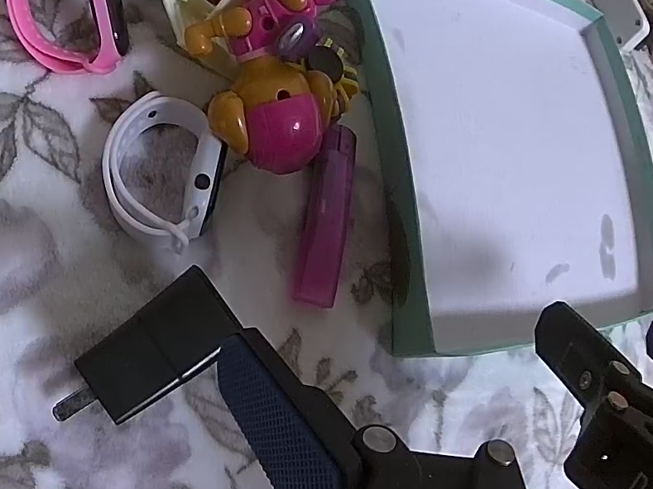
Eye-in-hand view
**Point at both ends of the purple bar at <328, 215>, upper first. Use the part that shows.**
<339, 125> and <309, 305>

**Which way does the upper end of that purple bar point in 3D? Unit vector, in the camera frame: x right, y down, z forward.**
(0.17, -0.94, 0.30)

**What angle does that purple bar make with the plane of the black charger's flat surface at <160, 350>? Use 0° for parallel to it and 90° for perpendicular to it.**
1°.

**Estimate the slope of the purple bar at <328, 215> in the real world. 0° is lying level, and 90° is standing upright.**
1°.

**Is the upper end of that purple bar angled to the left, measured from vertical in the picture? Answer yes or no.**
No.

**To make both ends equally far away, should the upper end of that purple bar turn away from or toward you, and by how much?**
Turn it 21° toward me.

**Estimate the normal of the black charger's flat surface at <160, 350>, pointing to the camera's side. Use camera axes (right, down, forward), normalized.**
(0.38, -0.20, -0.90)

